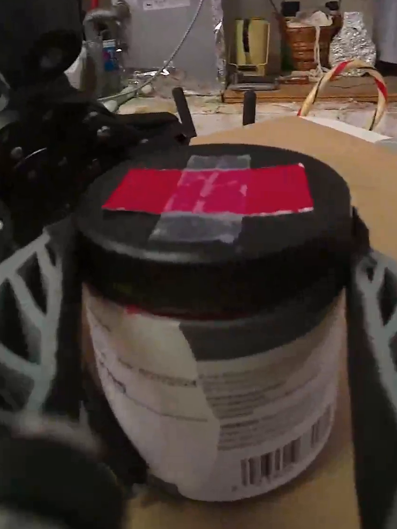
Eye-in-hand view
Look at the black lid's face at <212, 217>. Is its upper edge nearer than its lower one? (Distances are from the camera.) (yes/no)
no

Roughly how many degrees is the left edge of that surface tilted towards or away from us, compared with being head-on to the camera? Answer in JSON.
{"direction": "away", "degrees": 5}

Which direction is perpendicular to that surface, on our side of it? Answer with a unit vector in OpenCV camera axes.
[-0.06, -0.79, -0.61]

